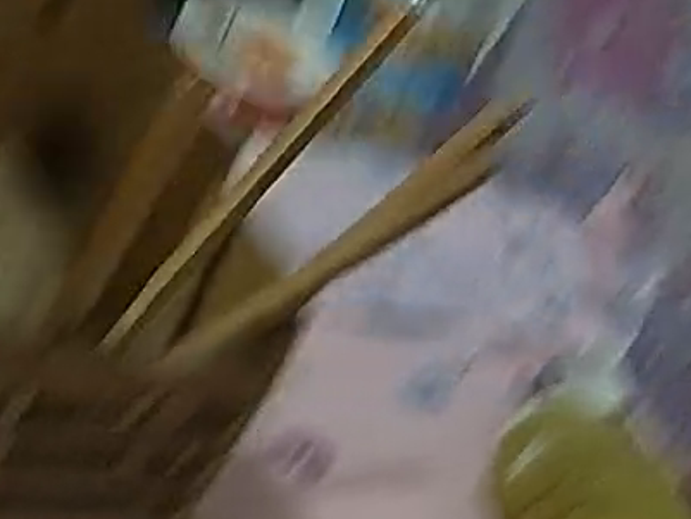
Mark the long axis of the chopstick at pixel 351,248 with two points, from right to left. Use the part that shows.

527,115 and 167,374

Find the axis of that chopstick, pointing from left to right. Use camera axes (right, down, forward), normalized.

(0.79, -0.53, -0.31)

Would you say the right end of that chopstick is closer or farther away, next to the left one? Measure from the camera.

closer

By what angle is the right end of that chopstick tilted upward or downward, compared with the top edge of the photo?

36° up

